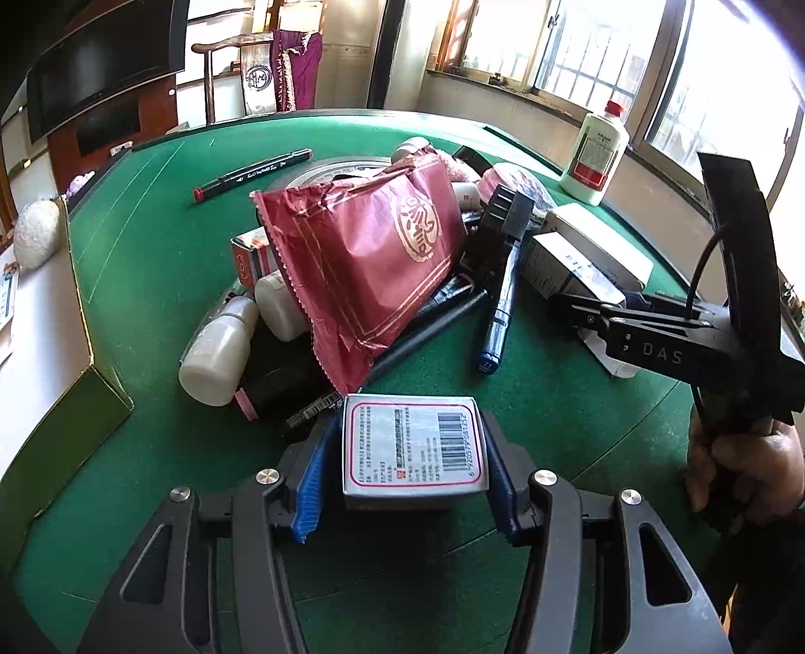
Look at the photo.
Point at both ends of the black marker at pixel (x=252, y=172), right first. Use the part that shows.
(x=313, y=152) and (x=194, y=198)
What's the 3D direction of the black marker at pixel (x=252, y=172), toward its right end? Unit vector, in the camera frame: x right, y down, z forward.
(0.57, -0.55, 0.60)
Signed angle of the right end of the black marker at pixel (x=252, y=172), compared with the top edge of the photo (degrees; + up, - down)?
21
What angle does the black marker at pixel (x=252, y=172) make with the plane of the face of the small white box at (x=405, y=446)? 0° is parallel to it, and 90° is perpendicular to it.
1°
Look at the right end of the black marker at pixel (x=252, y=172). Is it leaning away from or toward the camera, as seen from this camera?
Away
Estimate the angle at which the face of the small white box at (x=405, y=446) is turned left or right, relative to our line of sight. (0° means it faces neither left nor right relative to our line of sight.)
Right by 6°
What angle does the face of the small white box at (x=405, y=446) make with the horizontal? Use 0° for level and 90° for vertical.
5°
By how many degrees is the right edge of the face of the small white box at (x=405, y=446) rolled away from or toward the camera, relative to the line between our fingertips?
Away by 5°
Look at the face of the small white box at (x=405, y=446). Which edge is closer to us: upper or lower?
Lower
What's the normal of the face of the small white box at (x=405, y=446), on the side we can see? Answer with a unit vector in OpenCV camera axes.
(0.10, -0.68, -0.73)
